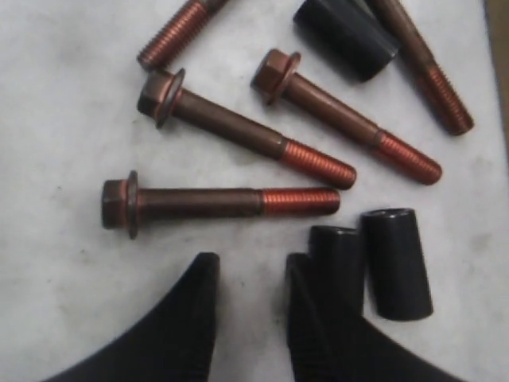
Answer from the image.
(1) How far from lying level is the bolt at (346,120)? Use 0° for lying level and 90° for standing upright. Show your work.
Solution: Ends: right (438,180); left (260,64)
Axis, left to right (right, down, forward): (0.84, 0.47, 0.27)
Up: (0.18, -0.03, -0.98)
Result: 8 degrees.
